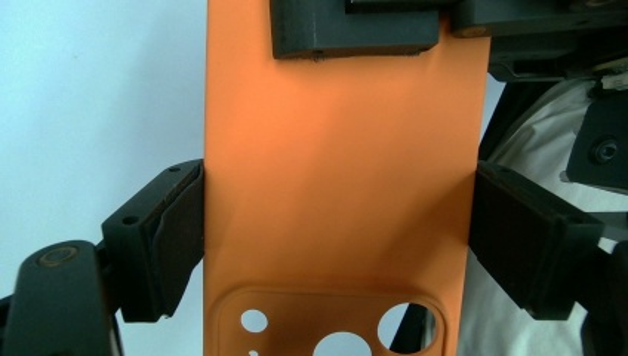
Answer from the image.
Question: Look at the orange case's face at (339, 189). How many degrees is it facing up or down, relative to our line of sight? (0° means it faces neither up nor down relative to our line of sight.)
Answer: down by 8 deg

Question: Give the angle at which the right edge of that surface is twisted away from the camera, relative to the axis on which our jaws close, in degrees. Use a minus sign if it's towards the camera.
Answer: -2

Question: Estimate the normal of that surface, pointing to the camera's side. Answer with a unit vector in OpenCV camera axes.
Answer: x=-0.03, y=0.11, z=-0.99

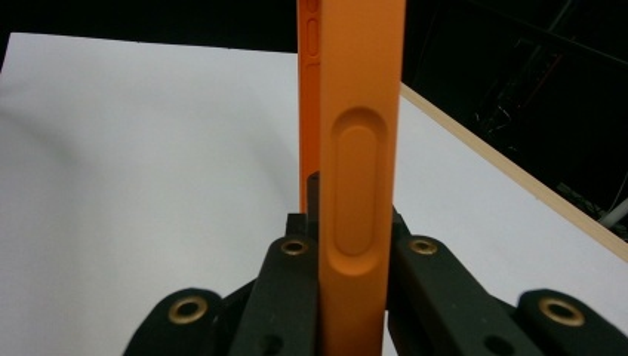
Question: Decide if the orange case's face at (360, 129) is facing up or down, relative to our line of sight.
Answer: down

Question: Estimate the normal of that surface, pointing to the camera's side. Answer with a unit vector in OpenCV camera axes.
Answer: x=-0.07, y=0.30, z=-0.95

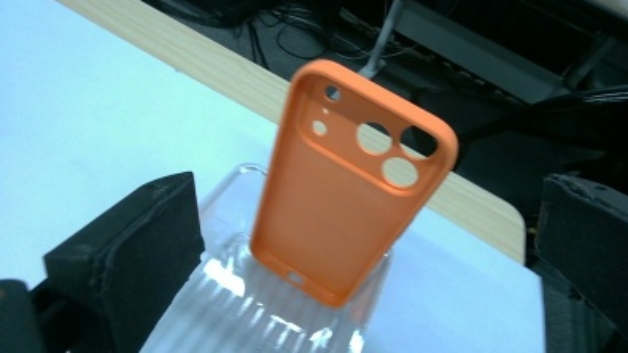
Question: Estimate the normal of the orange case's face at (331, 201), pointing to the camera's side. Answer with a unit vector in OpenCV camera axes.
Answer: x=-0.42, y=0.56, z=-0.72

